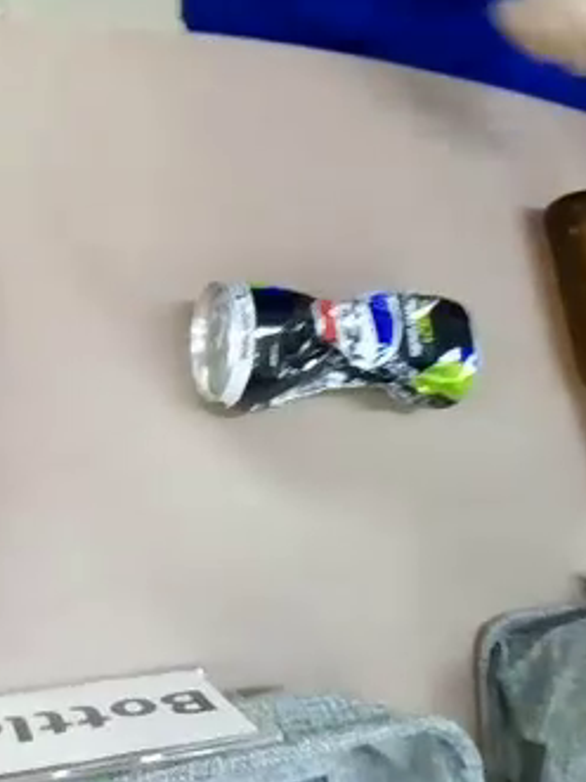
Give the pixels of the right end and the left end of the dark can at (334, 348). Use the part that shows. (479, 351) and (190, 349)
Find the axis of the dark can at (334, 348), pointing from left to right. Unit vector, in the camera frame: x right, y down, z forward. x=0.89, y=-0.02, z=0.45
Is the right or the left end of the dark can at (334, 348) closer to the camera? Left.
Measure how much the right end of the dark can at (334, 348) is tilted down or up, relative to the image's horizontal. 0 deg.
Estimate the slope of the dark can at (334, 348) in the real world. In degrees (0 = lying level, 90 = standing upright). 0 deg.
